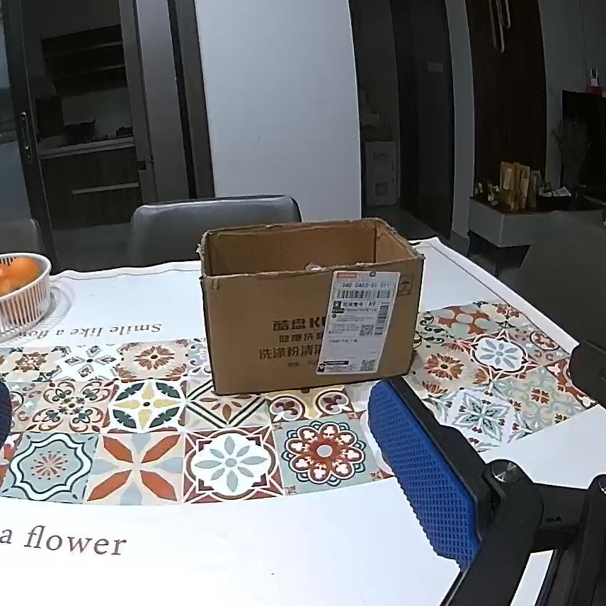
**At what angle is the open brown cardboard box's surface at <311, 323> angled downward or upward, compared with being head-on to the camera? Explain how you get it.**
Normal (right, down, forward): (0.18, 0.48, -0.86)
Result: 32 degrees down.

